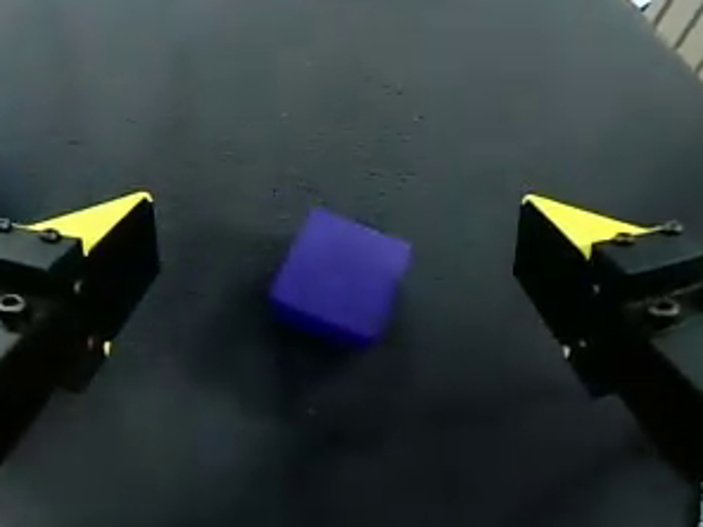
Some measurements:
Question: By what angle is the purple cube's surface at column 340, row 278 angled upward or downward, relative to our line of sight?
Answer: Up by 15°.

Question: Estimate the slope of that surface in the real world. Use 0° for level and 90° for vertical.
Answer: 1°.

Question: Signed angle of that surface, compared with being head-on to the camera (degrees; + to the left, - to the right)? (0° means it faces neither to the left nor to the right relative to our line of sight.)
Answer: -4

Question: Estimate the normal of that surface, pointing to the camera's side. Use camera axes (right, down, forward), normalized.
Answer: x=0.09, y=-0.29, z=-0.95

